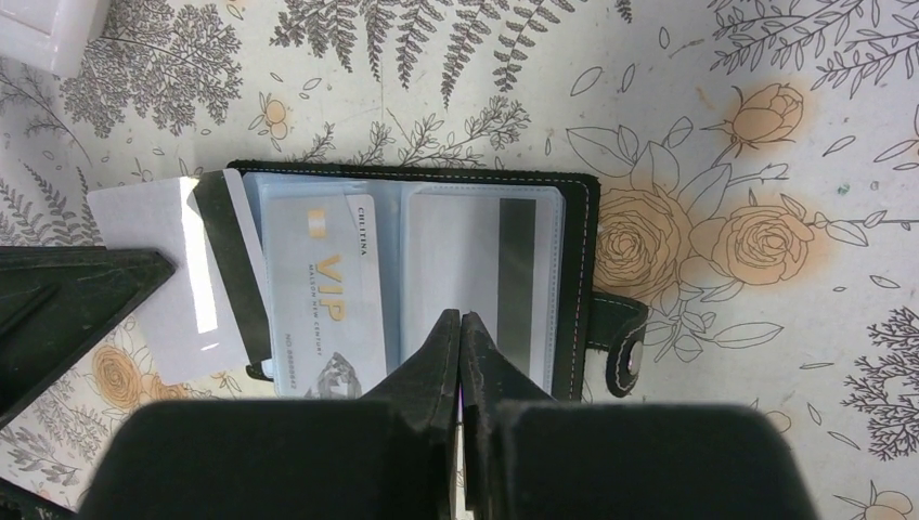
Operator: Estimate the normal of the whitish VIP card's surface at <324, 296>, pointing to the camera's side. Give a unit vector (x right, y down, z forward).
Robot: x=-0.31, y=0.20, z=-0.93
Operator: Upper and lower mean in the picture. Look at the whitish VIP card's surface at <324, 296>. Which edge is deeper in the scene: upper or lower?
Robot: Lower
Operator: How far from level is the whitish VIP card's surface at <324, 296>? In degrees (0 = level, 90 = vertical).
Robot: 2 degrees
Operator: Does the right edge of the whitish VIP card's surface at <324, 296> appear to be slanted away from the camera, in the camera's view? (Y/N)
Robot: N
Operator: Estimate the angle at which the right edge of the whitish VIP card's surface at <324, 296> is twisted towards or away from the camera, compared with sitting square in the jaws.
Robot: Towards by 17 degrees
